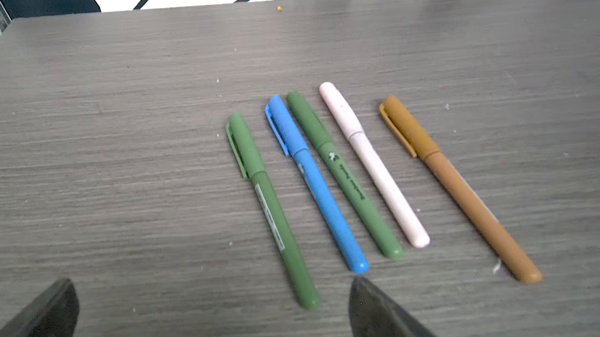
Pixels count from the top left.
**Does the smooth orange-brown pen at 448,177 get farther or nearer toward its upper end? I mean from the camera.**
Farther.

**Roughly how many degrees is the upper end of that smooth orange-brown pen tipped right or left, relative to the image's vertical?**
40° left.

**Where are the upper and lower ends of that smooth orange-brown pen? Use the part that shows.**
384,100 and 535,282

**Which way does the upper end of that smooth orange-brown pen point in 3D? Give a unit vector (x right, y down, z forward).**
(-0.36, -0.80, 0.49)

